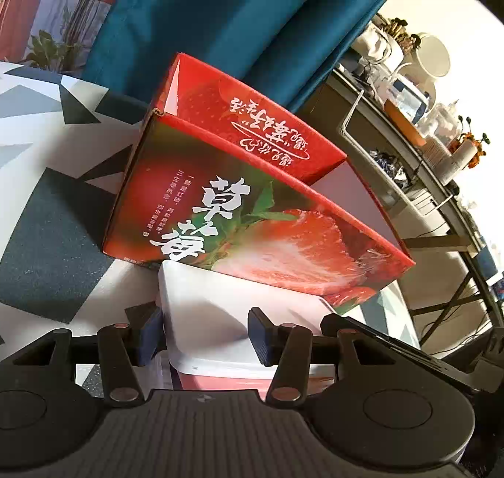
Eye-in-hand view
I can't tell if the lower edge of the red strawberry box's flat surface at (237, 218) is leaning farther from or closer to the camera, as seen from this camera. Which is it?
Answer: farther from the camera
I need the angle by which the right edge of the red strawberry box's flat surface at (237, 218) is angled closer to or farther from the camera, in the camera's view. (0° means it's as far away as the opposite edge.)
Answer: farther from the camera by 9°
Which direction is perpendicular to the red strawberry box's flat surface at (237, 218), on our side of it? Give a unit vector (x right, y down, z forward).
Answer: [0.14, 0.72, -0.67]
